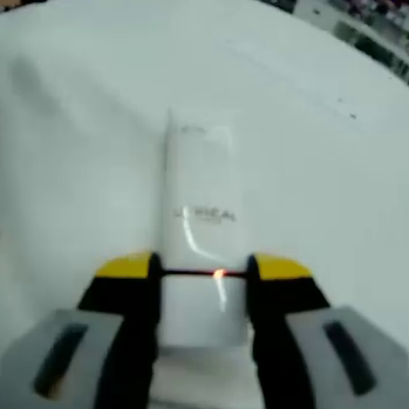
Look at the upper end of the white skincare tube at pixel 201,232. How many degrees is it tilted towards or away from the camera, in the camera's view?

Away by 36°.

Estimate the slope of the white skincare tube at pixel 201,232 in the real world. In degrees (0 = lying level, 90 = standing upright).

3°.

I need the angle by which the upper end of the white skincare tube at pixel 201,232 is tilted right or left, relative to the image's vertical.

0°.

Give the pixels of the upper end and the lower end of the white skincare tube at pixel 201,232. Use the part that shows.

202,115 and 200,348

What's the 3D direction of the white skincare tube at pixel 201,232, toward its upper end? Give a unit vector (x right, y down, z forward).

x=0.00, y=-0.82, z=0.57

